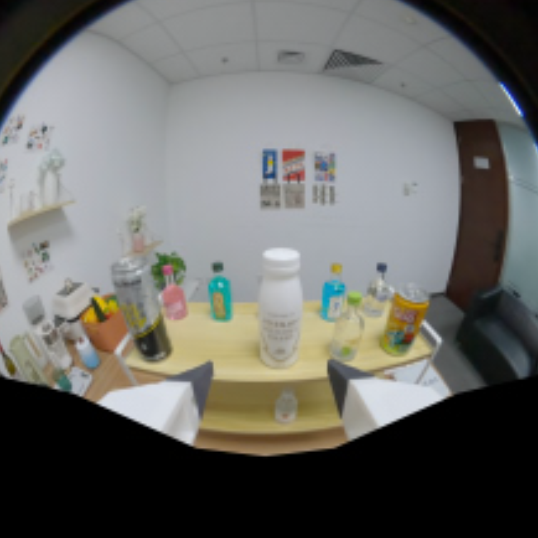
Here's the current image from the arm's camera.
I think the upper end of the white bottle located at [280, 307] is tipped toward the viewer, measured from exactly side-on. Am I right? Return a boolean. True
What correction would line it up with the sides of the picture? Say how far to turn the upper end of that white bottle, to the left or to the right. Turn it 2° left.
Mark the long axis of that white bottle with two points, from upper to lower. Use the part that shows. [282, 249] and [277, 365]
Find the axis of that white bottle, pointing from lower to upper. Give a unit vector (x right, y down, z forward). [0.01, -0.96, -0.28]
